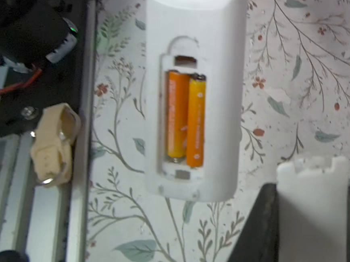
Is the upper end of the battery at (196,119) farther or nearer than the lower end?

Nearer.

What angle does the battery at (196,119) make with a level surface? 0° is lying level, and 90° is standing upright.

44 deg.

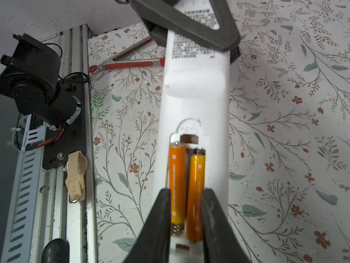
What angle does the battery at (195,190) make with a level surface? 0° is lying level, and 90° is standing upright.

17 deg.

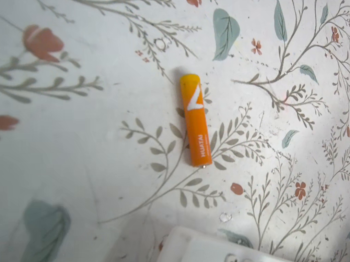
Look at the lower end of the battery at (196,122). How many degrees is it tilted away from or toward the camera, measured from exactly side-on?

Toward the camera by 5 deg.

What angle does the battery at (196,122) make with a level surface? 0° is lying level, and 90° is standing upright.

6 deg.

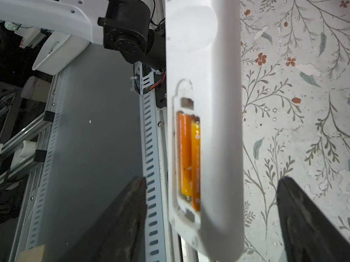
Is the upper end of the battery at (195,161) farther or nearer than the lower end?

Nearer.

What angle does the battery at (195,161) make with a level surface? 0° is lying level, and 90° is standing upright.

24 deg.

